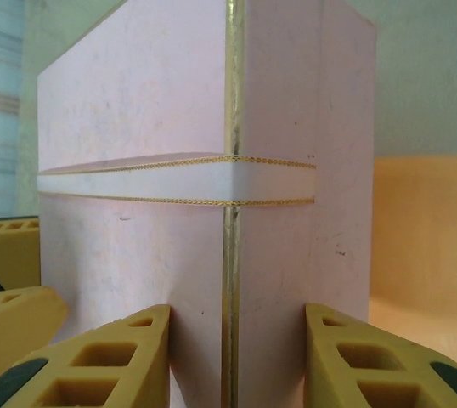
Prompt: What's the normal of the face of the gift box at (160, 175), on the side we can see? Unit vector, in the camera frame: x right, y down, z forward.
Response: (-0.73, 0.01, -0.68)

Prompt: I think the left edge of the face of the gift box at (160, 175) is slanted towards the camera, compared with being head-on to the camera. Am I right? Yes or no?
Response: no

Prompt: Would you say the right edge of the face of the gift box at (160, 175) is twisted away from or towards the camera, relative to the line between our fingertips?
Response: towards the camera

